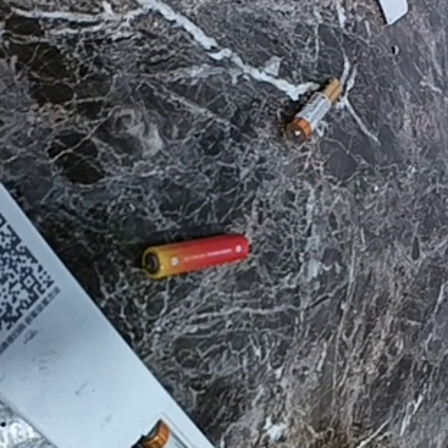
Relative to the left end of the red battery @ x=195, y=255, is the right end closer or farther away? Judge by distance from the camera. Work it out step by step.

Ends: right x=250, y=244; left x=141, y=265
Axis, left to right (right, down, forward): [0.71, -0.10, 0.69]
Result: farther away

